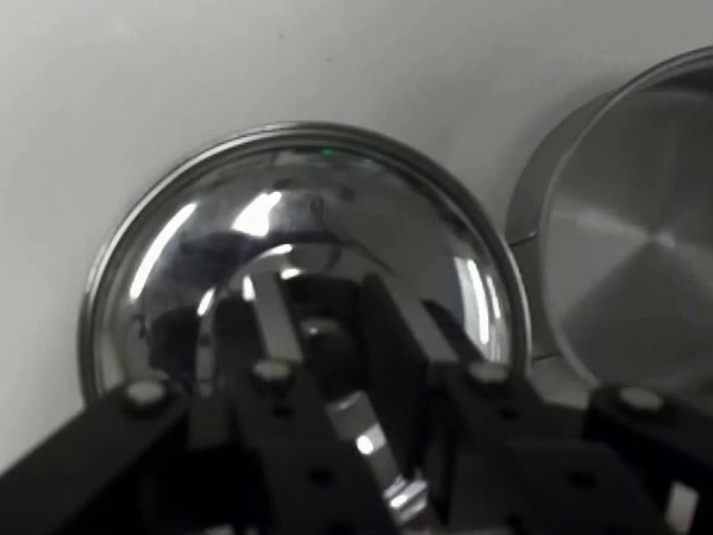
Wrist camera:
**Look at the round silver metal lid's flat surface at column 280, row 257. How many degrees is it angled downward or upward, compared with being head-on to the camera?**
2° down.

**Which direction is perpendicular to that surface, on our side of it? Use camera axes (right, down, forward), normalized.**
[0.19, 0.04, -0.98]

